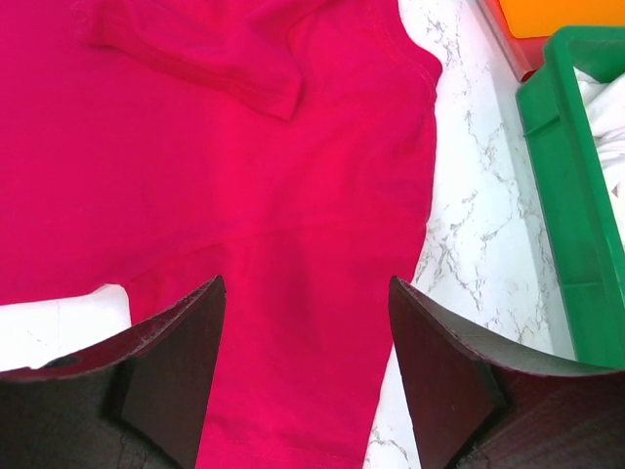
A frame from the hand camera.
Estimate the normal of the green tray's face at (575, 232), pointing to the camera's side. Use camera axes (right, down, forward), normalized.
[-0.99, 0.12, -0.01]
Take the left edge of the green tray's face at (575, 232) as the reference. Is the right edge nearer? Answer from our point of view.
yes
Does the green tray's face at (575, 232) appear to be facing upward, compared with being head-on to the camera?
no
